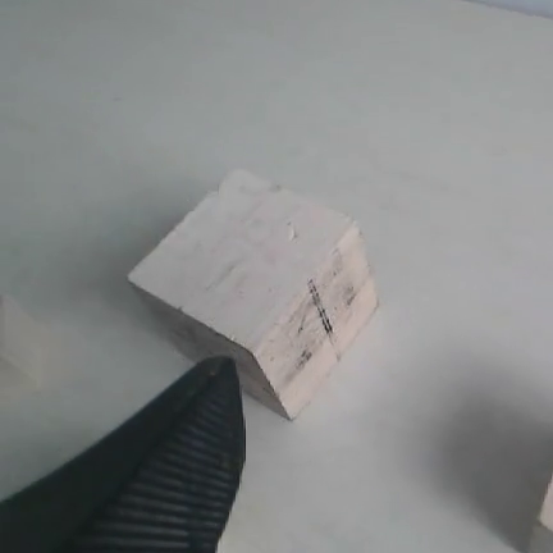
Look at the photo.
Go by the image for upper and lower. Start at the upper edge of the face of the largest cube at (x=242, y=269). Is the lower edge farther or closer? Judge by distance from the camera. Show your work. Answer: Normal (right, down, forward): [-0.25, -0.54, -0.80]
Result: Closer.
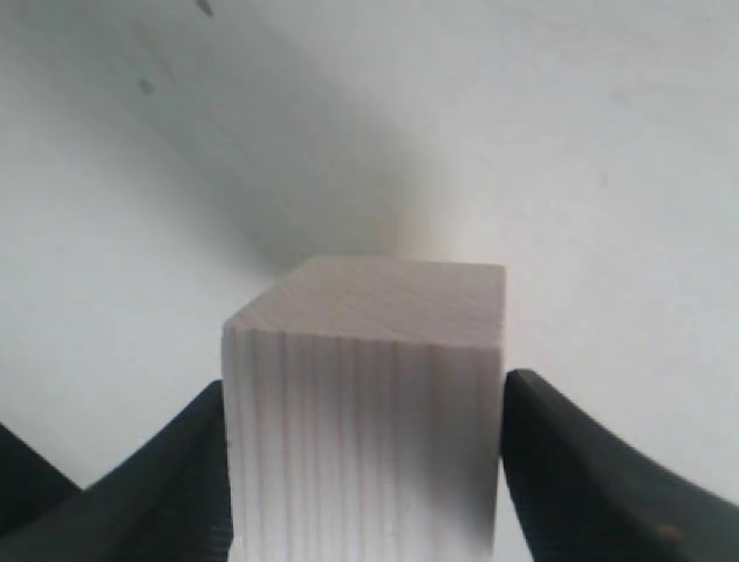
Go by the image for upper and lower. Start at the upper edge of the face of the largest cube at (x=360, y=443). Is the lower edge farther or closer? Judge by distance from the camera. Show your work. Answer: Normal (right, down, forward): [-0.15, 0.25, -0.96]
Result: Farther.
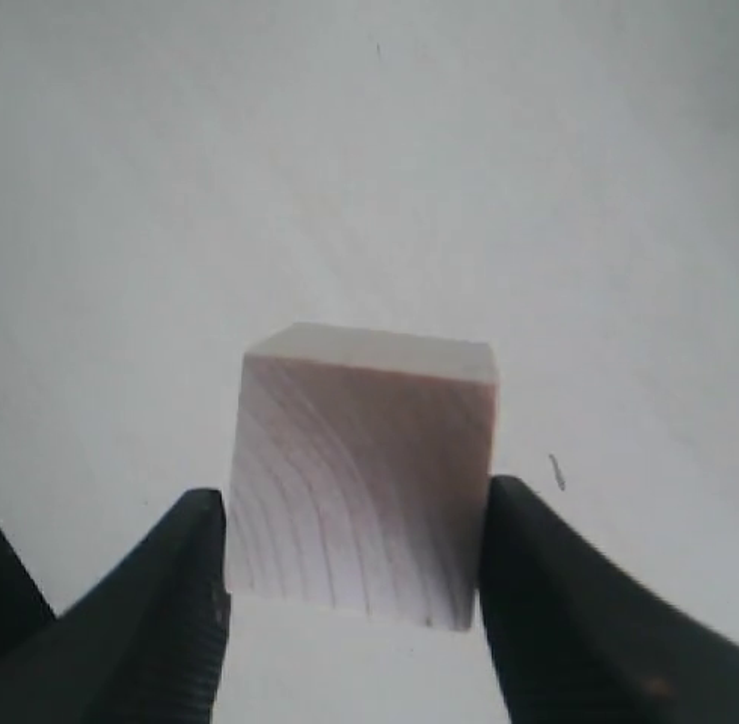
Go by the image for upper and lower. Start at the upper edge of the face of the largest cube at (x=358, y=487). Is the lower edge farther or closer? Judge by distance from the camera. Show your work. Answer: Normal (right, down, forward): [-0.13, 0.09, -0.99]
Result: Farther.
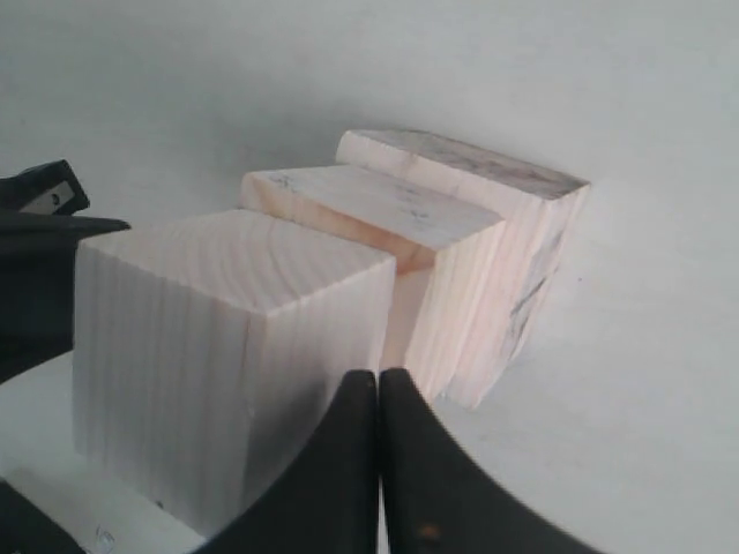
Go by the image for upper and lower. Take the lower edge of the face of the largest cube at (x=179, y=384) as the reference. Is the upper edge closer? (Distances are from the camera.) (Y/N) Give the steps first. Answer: Normal (right, down, forward): [-0.44, 0.20, -0.87]
Result: Y
